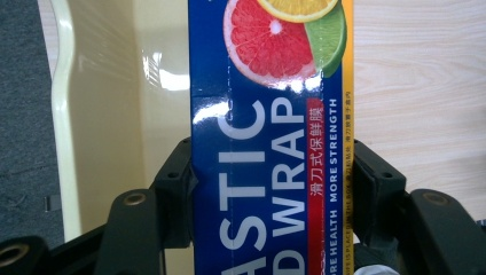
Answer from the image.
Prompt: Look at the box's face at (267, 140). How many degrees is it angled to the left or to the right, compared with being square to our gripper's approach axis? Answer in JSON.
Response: {"direction": "right", "degrees": 2}

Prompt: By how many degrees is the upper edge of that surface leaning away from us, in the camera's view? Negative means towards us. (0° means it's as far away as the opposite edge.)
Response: -1

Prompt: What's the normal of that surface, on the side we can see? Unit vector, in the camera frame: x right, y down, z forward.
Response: x=0.03, y=0.01, z=-1.00

